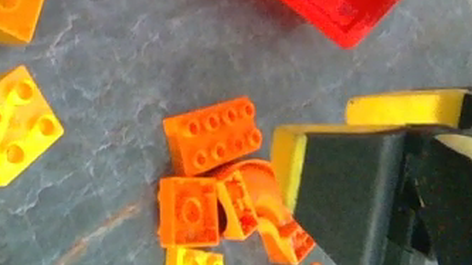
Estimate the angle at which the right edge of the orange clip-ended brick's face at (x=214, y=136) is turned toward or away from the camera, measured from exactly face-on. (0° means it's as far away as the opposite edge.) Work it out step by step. Normal (right, down, forward): x=0.68, y=-0.16, z=-0.71
Result: 42 degrees away
